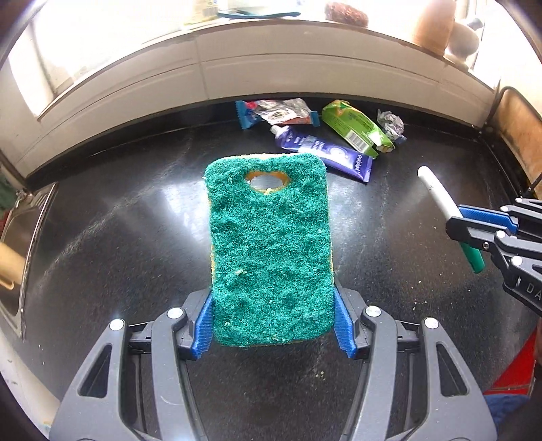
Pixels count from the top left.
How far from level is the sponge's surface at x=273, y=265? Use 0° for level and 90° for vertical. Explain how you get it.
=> Normal (right, down, forward): x=0.07, y=-0.20, z=-0.98
Up: x=-0.03, y=-0.49, z=-0.87
Result: 19°
